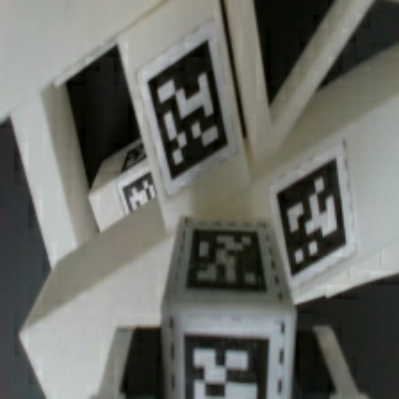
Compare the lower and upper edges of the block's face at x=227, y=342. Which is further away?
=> Lower
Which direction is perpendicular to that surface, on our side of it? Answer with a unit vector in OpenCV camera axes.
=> x=-0.02, y=0.30, z=-0.95
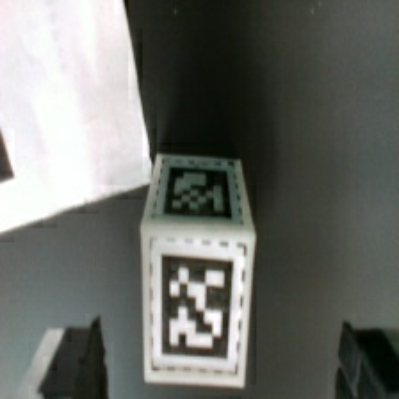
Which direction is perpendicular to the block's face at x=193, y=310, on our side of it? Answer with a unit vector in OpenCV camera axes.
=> x=-0.01, y=0.40, z=-0.92
